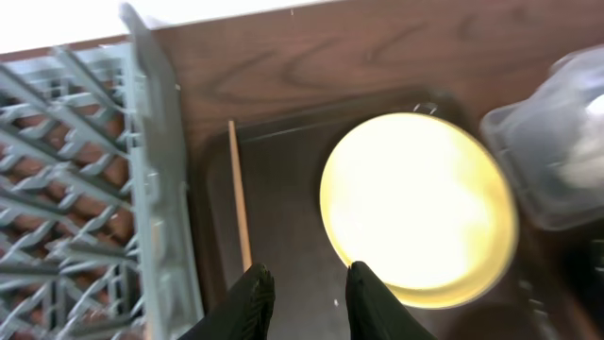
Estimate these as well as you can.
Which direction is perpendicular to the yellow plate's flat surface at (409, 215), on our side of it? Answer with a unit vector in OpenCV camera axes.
(0.05, -0.34, -0.94)
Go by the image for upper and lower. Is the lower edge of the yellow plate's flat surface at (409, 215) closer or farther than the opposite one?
closer
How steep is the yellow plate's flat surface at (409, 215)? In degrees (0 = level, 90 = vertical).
1°
